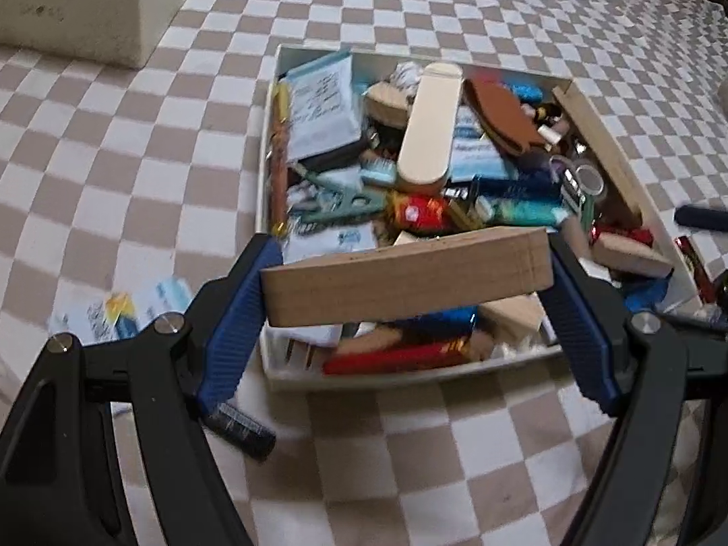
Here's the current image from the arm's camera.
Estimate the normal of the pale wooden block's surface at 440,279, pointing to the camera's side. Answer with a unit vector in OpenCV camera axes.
x=-0.07, y=0.06, z=-1.00
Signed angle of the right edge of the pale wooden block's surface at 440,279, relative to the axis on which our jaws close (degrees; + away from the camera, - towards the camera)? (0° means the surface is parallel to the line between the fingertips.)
1
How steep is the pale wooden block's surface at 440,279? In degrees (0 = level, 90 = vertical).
31 degrees
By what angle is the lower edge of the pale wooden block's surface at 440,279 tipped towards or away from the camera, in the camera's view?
4 degrees away from the camera
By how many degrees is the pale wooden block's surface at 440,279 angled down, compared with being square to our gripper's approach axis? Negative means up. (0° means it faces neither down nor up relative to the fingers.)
-31
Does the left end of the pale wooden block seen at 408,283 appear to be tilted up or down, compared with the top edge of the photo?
down
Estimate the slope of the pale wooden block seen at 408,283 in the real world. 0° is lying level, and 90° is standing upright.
18 degrees
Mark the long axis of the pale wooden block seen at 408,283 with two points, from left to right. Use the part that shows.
264,300 and 550,253
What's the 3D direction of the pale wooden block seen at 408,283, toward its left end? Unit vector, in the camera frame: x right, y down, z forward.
x=-0.98, y=0.15, z=0.09
